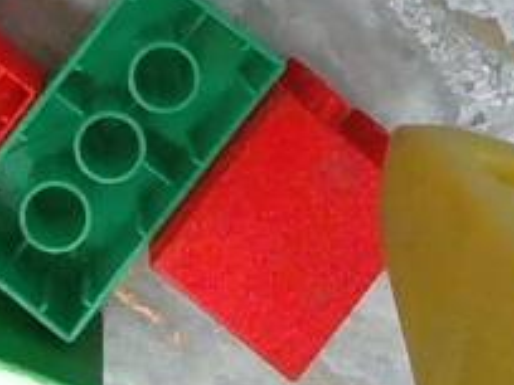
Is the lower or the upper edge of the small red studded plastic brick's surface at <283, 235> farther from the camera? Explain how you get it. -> Normal (right, down, forward): (0.15, 0.30, -0.94)
Result: lower
